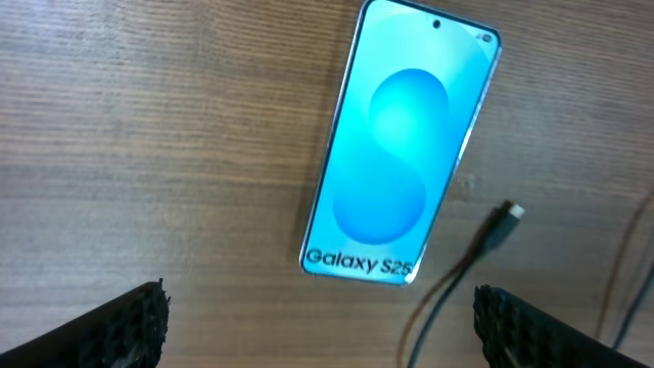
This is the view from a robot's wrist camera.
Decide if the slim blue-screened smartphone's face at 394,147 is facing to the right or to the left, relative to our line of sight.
right

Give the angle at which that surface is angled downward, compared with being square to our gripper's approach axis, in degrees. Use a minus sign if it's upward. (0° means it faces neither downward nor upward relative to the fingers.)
-5

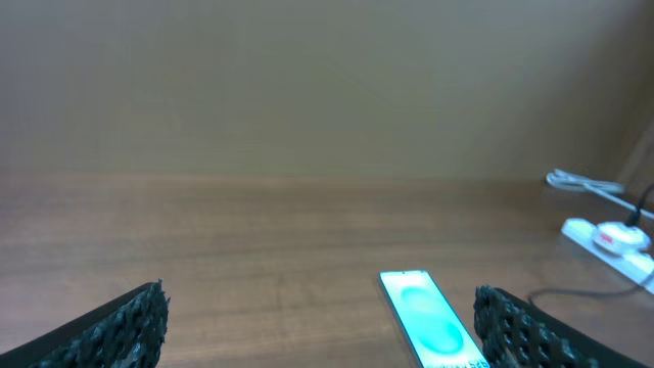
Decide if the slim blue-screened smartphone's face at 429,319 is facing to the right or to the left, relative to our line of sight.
right

